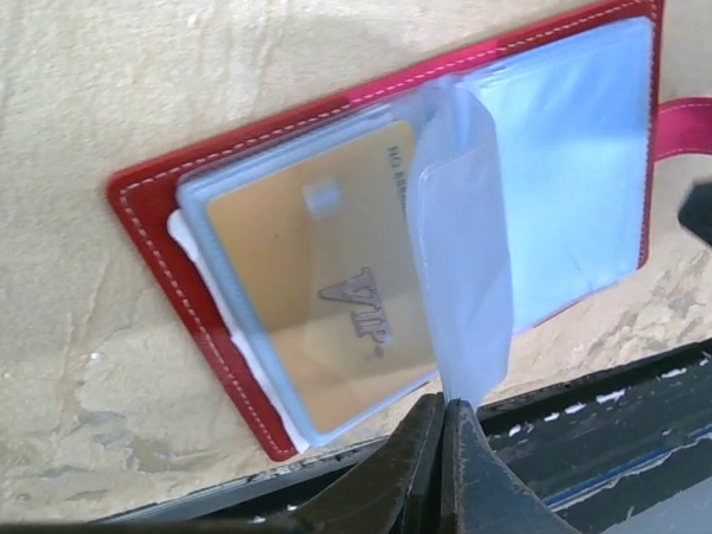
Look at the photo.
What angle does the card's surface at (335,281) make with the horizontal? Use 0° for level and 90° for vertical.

1°

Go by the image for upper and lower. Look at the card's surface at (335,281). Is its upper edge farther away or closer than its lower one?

closer

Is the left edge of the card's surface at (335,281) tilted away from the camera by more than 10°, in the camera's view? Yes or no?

no

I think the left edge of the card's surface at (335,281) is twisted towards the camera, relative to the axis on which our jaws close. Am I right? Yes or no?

yes

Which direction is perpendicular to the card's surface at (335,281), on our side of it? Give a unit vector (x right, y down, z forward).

[0.38, 0.42, -0.82]

